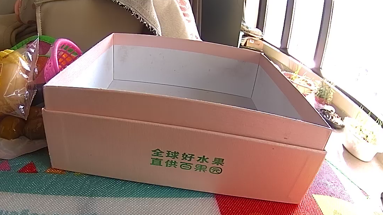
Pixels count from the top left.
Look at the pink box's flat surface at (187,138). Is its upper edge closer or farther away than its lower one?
Closer.

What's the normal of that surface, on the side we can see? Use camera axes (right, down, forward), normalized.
[0.02, 0.38, -0.93]

